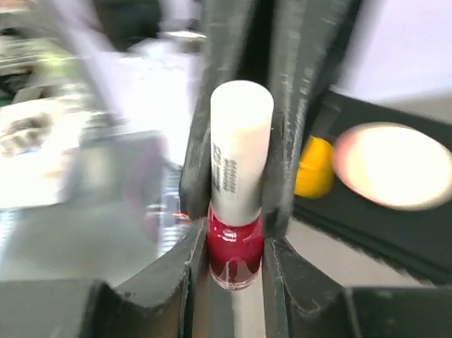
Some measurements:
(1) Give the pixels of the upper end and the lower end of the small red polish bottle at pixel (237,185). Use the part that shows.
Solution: (239,80) and (234,290)
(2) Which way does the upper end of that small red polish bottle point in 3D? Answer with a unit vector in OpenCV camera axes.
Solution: x=-0.01, y=-0.75, z=-0.66
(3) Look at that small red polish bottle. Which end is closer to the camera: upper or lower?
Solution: the upper end
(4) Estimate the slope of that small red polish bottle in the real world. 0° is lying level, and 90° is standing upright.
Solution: 78°
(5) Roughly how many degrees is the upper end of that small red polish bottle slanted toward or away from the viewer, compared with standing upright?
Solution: 3° away from the viewer
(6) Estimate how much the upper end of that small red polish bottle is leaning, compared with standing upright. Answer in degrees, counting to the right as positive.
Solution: 11
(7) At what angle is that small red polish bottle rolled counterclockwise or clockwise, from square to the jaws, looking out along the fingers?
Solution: 1° clockwise
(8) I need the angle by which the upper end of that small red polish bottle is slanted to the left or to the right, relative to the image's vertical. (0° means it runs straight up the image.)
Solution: 1° to the right
